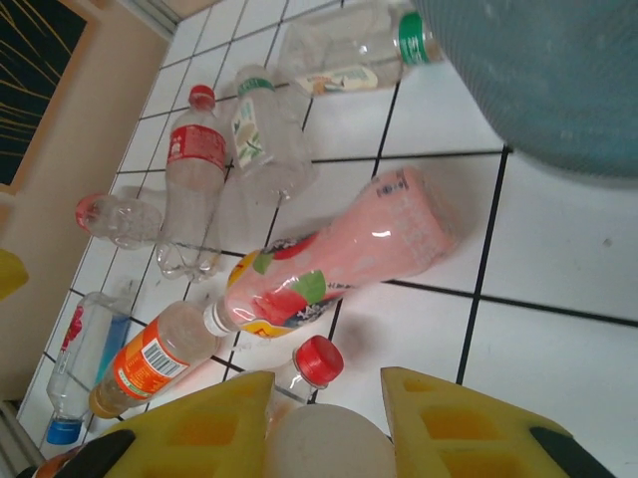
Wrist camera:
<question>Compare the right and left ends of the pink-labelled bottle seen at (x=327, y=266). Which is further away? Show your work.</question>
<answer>Ends: left (x=209, y=329); right (x=444, y=203)
Axis, right to left (right, down, forward): (-0.77, 0.45, 0.44)
Result: the left end</answer>
